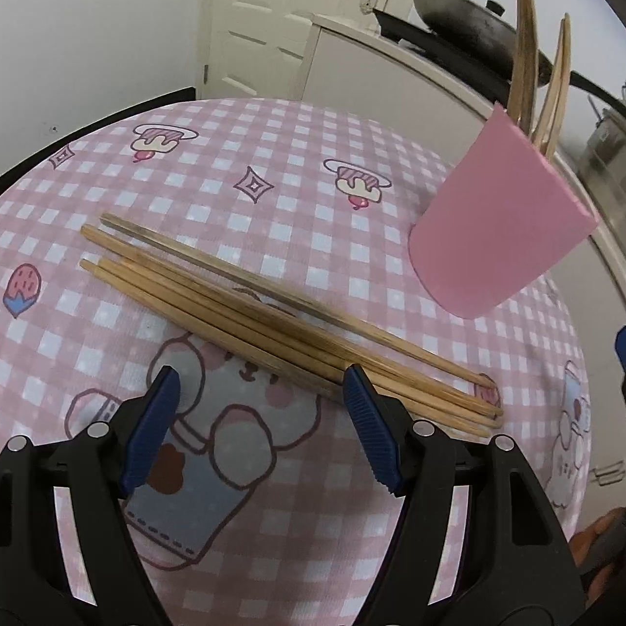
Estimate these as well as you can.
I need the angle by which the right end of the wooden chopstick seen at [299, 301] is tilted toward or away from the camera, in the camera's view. Away from the camera by 6°.
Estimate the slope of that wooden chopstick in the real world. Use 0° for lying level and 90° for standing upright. 0°.
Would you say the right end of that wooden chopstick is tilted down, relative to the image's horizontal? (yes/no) Yes.
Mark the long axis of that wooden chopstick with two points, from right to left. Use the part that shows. [495, 387] and [101, 217]
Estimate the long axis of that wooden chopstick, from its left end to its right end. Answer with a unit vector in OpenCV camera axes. [0.91, 0.39, 0.12]
